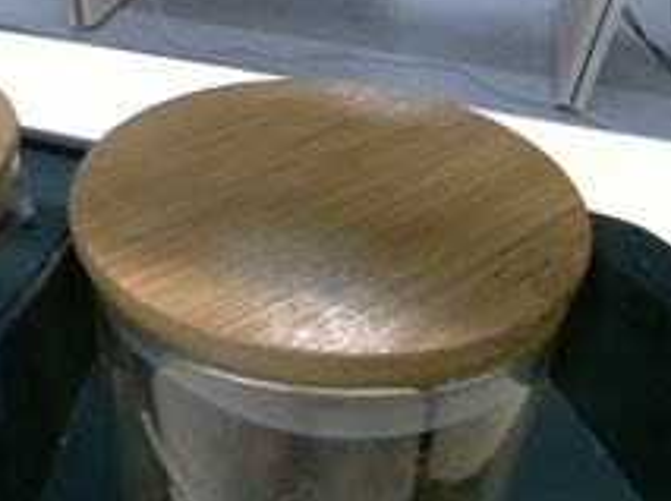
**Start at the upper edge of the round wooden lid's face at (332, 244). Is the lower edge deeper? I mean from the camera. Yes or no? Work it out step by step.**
Normal (right, down, forward): (0.09, -0.75, -0.66)
Result: no

